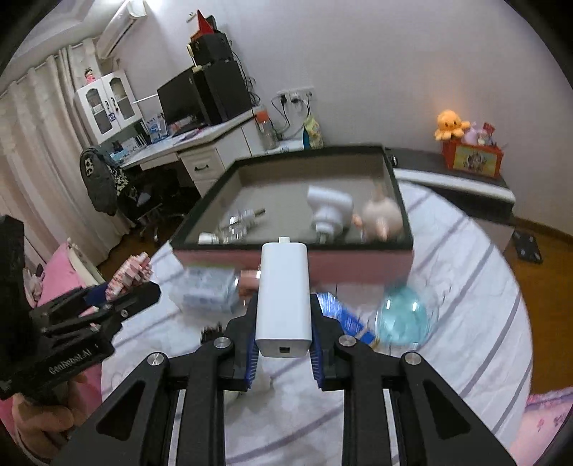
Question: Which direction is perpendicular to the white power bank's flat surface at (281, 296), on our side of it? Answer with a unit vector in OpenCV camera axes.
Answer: (-0.07, -0.66, -0.74)

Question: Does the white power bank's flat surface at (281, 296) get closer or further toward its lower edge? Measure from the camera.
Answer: closer

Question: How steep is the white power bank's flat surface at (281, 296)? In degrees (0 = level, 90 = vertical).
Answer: 12°

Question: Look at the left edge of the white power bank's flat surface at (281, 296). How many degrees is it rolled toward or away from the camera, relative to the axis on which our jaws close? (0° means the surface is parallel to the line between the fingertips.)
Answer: away by 5°

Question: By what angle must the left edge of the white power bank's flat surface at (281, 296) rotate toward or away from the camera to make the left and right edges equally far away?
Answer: turn it toward the camera by 5°

